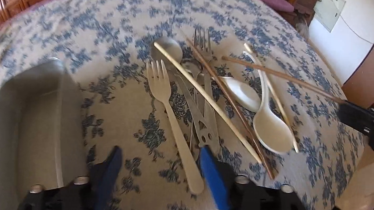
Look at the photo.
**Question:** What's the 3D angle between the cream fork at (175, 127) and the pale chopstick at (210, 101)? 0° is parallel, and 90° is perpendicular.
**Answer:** 22°

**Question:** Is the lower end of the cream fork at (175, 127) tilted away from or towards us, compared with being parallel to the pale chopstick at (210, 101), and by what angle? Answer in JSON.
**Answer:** {"direction": "towards", "degrees": 14}

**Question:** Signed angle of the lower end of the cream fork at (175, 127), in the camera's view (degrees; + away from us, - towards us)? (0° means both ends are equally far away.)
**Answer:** -28

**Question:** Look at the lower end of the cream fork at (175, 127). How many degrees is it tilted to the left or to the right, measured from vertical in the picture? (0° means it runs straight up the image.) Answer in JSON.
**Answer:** {"direction": "right", "degrees": 21}

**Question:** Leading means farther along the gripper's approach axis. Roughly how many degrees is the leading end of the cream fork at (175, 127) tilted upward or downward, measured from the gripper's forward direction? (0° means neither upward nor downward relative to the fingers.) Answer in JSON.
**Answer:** {"direction": "up", "degrees": 42}

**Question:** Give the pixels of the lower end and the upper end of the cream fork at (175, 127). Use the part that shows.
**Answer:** (200, 193) and (150, 61)

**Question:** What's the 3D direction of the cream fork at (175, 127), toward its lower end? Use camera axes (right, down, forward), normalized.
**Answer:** x=0.36, y=0.80, z=-0.48

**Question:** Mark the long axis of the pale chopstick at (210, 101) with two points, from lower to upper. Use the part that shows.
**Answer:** (261, 163) and (154, 42)

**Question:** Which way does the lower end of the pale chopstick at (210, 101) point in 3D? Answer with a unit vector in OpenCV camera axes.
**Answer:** x=0.64, y=0.74, z=-0.21

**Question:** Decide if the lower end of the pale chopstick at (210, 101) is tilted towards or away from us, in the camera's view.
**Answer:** Towards

